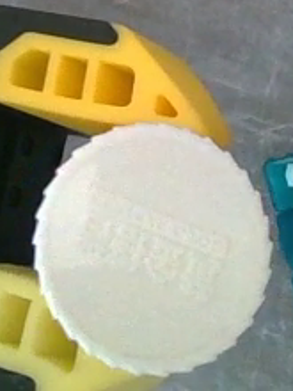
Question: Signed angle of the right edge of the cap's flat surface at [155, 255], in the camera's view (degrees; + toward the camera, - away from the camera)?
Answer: -2

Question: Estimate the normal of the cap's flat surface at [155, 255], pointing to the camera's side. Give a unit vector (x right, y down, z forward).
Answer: x=0.03, y=0.02, z=-1.00

